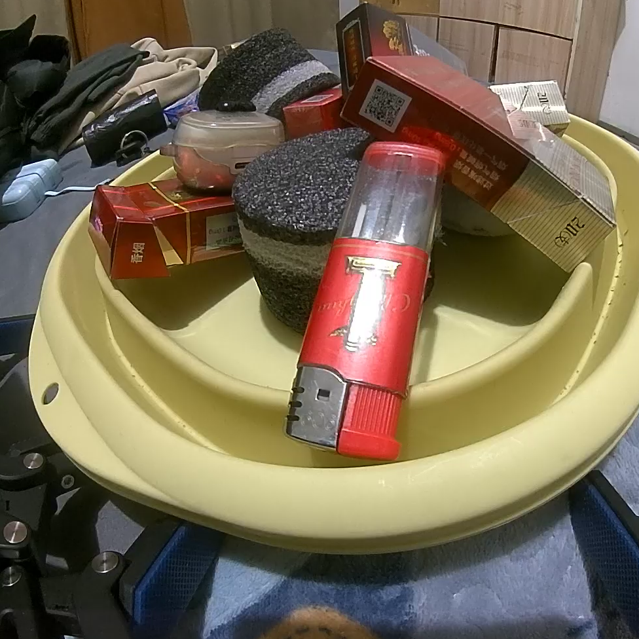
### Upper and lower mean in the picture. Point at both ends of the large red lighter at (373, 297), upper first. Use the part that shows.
(409, 142) and (342, 454)

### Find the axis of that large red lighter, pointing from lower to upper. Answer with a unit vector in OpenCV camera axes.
[0.23, -0.91, 0.35]

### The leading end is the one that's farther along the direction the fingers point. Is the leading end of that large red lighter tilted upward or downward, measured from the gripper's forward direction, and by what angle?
58° upward

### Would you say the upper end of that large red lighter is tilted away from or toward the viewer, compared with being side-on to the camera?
away from the viewer

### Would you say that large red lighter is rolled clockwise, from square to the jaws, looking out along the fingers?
yes

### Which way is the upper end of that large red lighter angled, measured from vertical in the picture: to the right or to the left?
to the right

